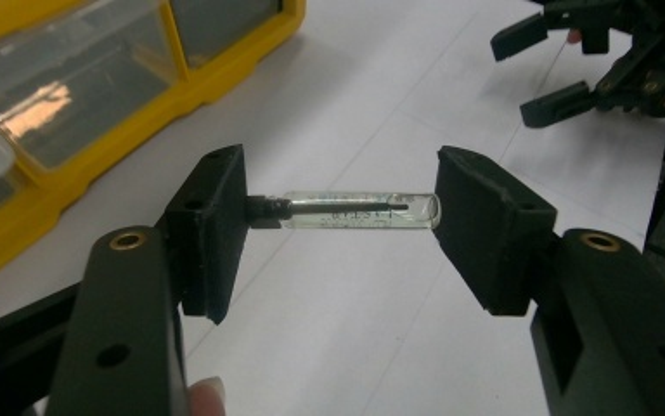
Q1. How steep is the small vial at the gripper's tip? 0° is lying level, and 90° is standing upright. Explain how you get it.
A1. Ends: left <263, 210>; right <439, 211>
Axis, right to left (right, down, forward): x=-1.00, y=0.00, z=-0.03
Up: x=0.10, y=-0.53, z=-0.84
Result: 4°

